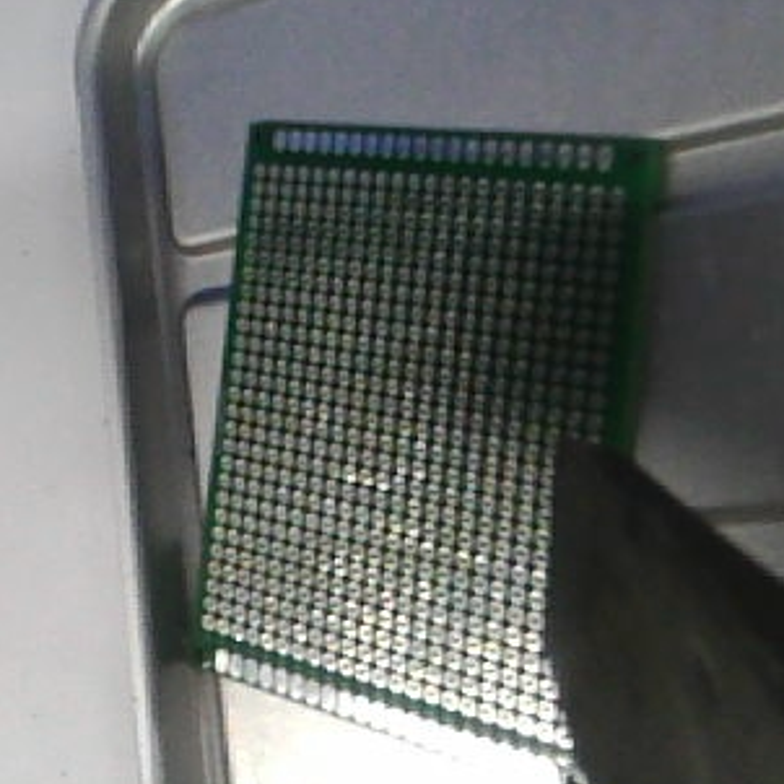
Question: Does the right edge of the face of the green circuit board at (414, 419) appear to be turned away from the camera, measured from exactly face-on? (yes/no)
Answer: no

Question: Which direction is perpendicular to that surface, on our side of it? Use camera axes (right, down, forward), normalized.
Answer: (-0.46, 0.03, -0.89)

